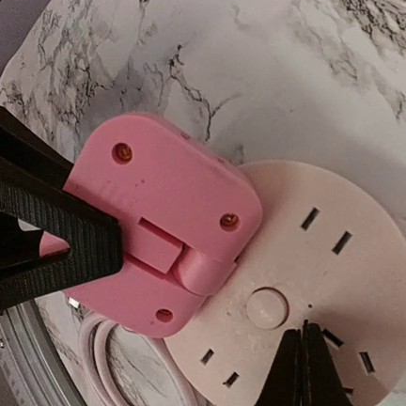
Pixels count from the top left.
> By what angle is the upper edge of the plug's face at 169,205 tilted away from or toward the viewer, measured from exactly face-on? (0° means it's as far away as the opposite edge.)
21 degrees toward the viewer
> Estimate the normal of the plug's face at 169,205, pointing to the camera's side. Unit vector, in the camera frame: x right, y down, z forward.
[0.02, 0.35, -0.94]
